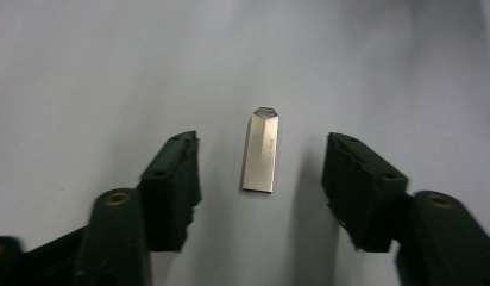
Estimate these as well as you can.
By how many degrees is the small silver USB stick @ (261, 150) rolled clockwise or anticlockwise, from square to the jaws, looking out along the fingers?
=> clockwise by 12 degrees
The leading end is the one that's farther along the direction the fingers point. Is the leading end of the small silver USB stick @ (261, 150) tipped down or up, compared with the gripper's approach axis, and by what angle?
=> up by 51 degrees
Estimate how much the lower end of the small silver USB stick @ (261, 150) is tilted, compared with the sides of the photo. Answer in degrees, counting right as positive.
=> -8
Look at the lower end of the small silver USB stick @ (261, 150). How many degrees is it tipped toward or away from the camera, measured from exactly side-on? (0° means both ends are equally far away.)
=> toward by 21 degrees
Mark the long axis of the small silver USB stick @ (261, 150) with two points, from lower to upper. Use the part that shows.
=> (255, 191) and (266, 108)
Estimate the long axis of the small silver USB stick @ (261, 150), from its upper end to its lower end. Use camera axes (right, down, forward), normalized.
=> x=-0.15, y=0.92, z=-0.37
